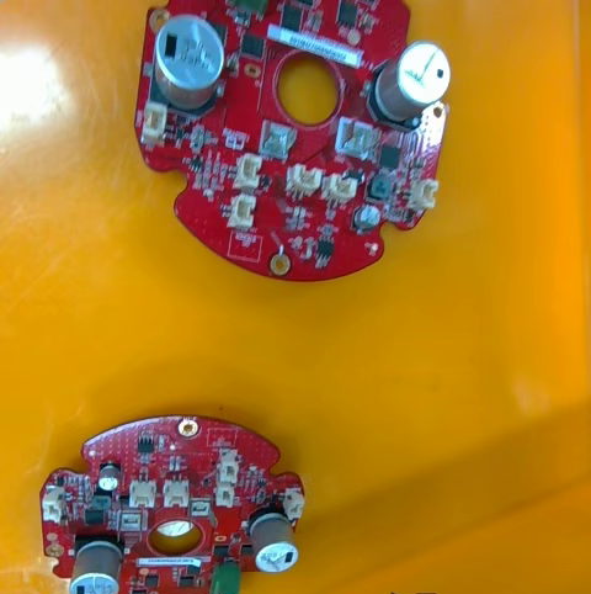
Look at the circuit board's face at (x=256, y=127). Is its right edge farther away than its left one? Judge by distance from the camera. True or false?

true

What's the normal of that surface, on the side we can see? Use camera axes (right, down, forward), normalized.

(0.29, 0.01, -0.96)

